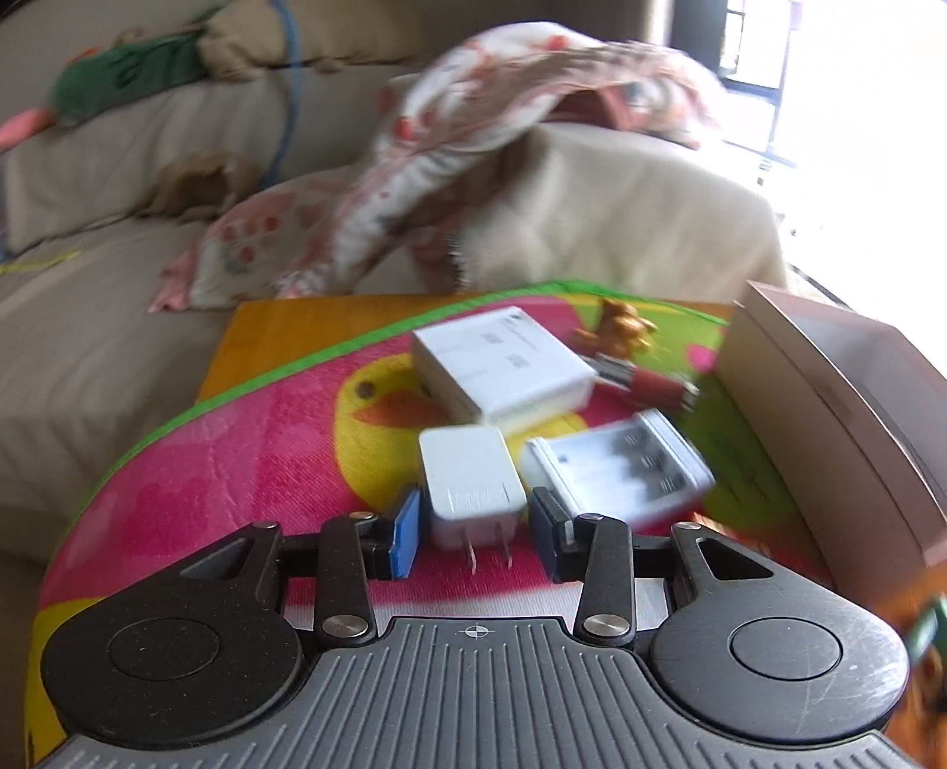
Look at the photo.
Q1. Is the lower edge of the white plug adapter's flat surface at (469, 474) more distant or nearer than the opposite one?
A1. nearer

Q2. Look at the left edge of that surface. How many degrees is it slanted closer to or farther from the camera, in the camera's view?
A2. 1 deg farther

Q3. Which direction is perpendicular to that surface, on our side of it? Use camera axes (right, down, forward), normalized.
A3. [-0.01, -0.80, -0.59]

